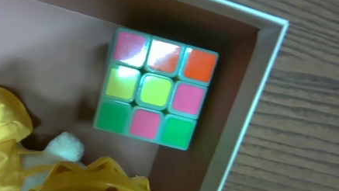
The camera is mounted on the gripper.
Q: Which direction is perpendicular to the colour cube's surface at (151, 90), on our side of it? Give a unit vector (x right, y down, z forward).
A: (0.28, 0.08, -0.96)
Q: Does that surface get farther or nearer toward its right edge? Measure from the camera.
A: farther
